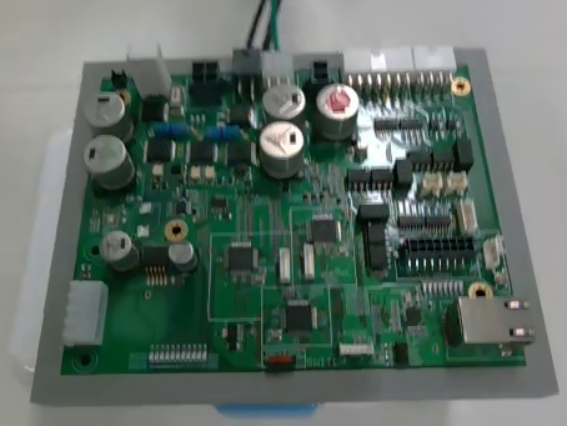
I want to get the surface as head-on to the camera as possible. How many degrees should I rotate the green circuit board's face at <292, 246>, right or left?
Turn it 1° right
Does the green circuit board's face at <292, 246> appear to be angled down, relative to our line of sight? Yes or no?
No
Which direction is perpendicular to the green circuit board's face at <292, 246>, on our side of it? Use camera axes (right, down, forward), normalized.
(-0.03, -0.46, -0.89)
